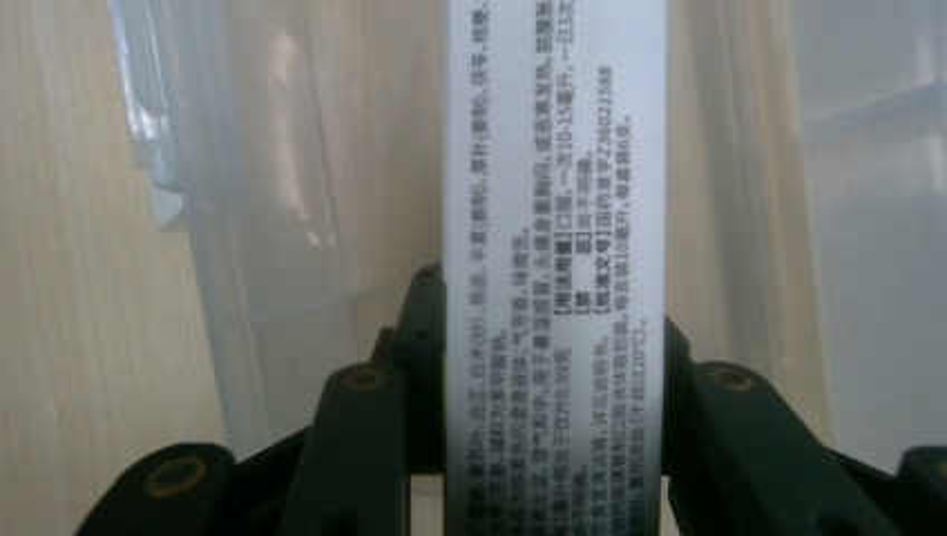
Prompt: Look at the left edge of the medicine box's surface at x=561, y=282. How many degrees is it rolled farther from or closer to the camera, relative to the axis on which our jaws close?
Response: Closer by 4°.

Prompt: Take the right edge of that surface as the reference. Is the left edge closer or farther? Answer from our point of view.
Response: Closer.

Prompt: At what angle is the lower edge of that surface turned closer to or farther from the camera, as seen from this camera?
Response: Farther by 5°.

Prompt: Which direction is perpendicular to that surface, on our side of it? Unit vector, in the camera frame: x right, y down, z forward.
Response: (0.07, 0.06, -1.00)

